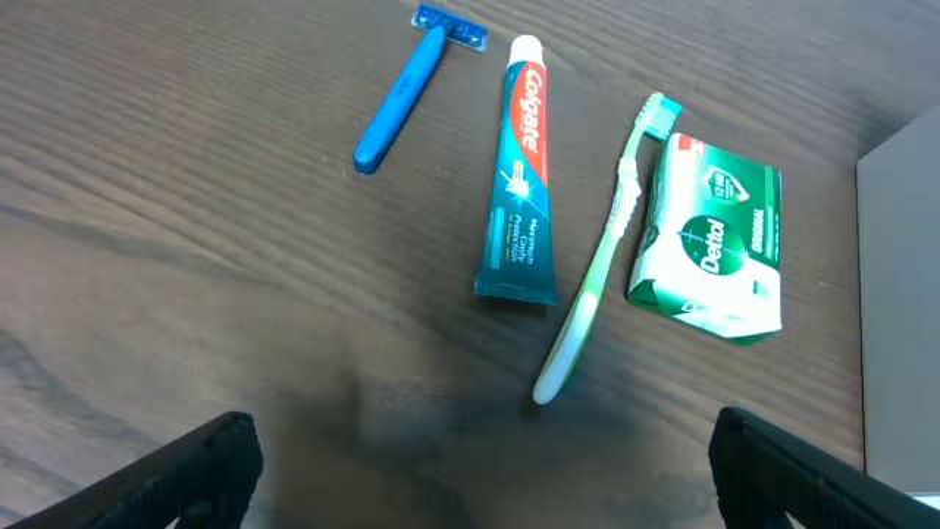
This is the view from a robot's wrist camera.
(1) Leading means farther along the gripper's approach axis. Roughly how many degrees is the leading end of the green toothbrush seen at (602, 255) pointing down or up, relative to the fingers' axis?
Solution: 32° up.
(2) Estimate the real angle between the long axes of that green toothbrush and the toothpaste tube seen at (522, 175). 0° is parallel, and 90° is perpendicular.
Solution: 22°.
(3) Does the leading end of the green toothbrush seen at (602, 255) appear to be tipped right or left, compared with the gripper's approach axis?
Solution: Right.
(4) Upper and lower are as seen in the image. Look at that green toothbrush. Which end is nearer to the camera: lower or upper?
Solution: Lower.
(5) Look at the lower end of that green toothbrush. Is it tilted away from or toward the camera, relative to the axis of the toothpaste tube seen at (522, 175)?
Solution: Toward.
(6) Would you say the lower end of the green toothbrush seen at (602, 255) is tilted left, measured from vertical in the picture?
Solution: Yes.
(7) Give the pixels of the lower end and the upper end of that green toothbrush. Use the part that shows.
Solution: (549, 408) and (657, 92)
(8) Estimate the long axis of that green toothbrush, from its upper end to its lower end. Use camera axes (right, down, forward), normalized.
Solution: (-0.40, 0.78, -0.49)
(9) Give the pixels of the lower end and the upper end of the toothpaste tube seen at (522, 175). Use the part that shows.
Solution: (518, 302) and (526, 35)
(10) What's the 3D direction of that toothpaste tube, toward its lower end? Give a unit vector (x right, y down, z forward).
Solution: (-0.07, 0.93, -0.37)
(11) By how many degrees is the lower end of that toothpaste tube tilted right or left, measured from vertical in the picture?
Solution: 2° left.
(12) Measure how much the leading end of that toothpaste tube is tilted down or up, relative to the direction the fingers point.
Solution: 42° up.
